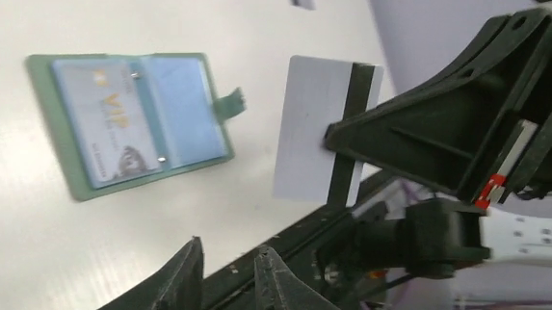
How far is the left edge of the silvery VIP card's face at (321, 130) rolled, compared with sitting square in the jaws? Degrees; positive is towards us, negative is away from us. -1
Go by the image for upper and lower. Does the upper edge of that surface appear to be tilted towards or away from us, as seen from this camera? towards us
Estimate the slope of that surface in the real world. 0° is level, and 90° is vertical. 52 degrees
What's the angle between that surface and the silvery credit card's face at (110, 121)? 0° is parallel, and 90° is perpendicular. 52 degrees
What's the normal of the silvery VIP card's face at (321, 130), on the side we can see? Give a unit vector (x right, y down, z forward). x=0.05, y=0.20, z=-0.98
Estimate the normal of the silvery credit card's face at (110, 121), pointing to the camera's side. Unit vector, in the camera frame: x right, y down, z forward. x=0.74, y=-0.23, z=-0.64
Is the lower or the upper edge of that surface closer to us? the lower edge
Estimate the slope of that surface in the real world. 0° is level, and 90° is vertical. 0 degrees
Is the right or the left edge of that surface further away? the right edge
